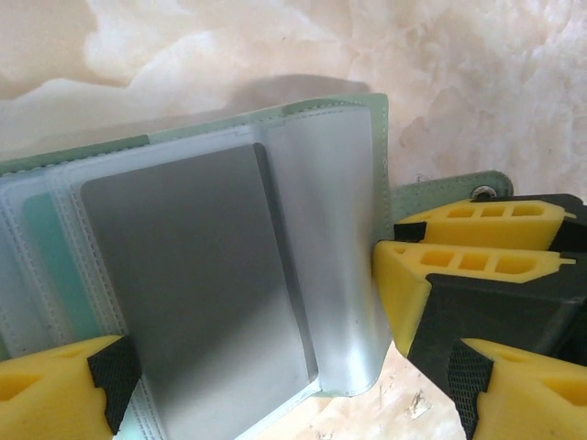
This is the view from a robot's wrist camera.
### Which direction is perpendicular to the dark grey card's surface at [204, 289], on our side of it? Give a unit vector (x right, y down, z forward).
[0.61, 0.06, -0.79]

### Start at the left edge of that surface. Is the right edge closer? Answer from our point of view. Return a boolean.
False

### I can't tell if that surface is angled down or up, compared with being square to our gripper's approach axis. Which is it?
Up

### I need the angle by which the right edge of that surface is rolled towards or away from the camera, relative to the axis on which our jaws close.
37° away

